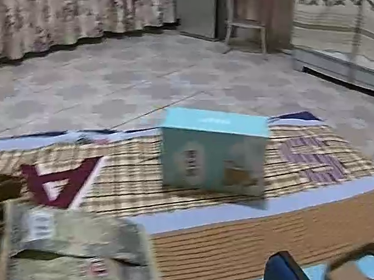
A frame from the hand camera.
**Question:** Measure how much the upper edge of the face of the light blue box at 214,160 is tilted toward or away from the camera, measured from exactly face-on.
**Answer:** toward by 29°

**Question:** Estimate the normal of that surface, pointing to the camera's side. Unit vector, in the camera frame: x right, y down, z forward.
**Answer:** [-0.17, 0.43, -0.89]

